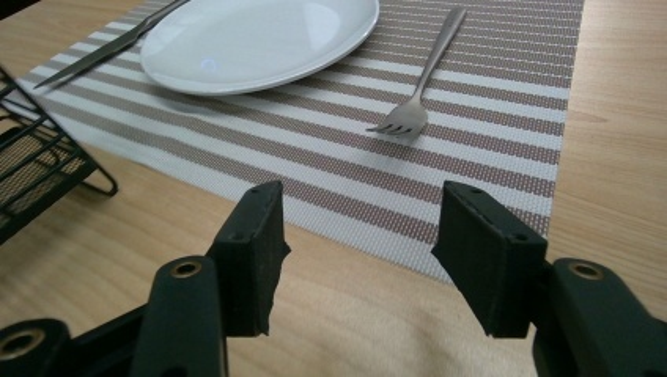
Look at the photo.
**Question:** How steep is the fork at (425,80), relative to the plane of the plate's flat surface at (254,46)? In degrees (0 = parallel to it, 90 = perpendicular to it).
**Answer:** 0 degrees

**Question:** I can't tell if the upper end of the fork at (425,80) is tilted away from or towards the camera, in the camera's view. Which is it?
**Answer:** Away from the camera

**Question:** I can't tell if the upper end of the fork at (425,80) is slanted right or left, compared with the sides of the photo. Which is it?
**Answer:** Right

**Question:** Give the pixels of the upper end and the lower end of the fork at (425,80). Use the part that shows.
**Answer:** (458,5) and (396,144)

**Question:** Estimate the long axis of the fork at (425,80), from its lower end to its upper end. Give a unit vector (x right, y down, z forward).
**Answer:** x=0.40, y=-0.75, z=0.53

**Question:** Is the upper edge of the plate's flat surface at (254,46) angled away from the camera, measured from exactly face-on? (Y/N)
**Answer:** Y

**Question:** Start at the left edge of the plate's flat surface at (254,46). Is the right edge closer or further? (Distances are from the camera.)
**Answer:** Closer

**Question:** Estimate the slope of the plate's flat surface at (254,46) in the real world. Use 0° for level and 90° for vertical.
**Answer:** 1 degree

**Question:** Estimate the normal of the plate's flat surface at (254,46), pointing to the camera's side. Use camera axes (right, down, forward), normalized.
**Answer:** x=-0.13, y=-0.62, z=-0.77

